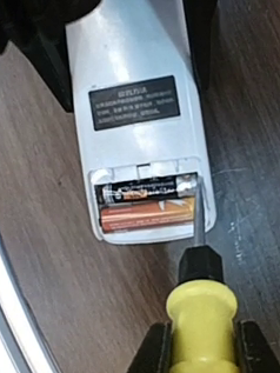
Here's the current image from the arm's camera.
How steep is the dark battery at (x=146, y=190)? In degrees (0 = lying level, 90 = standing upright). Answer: 8 degrees
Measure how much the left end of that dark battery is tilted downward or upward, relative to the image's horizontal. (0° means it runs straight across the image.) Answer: Down by 6 degrees
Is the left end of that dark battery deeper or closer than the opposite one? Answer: Deeper
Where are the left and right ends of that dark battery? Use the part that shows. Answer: (x=96, y=195) and (x=197, y=184)
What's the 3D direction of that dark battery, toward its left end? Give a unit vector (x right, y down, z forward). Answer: [-0.98, 0.10, 0.18]
